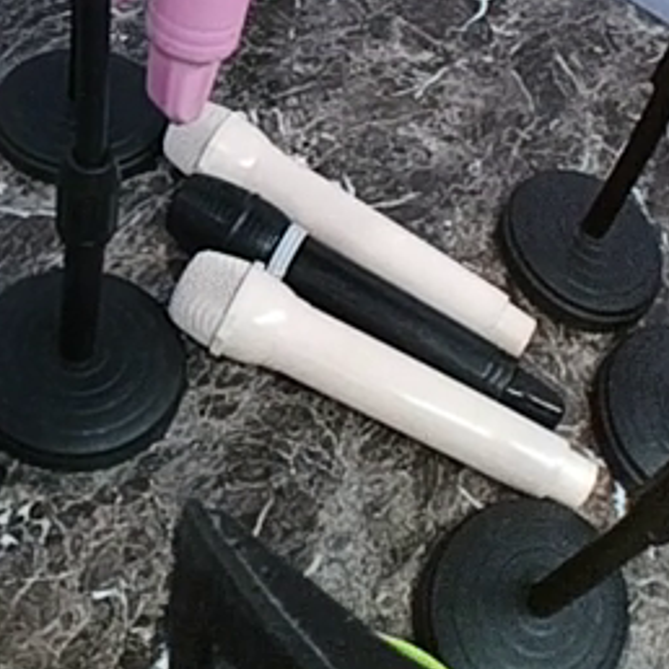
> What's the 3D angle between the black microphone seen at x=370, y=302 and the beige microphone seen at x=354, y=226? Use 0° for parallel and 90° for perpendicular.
4°
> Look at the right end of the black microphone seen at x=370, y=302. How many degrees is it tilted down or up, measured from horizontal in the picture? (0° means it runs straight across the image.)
down by 30°
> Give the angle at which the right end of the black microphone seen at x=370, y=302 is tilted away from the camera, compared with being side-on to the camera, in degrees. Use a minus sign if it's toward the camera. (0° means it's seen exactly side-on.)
3
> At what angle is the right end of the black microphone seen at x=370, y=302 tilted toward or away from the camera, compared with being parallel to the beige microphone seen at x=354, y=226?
away by 2°
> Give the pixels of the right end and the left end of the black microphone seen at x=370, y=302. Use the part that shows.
x=562, y=418 and x=176, y=191
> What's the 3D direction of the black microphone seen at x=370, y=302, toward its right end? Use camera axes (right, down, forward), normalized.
[0.86, 0.51, 0.03]
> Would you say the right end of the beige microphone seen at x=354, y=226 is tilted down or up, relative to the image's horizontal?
down
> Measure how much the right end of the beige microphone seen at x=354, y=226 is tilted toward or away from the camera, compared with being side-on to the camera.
toward by 3°
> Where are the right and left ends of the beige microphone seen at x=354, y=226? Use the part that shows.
x=529, y=341 and x=176, y=116
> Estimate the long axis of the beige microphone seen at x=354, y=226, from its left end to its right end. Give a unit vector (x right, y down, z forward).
[0.83, 0.55, 0.00]
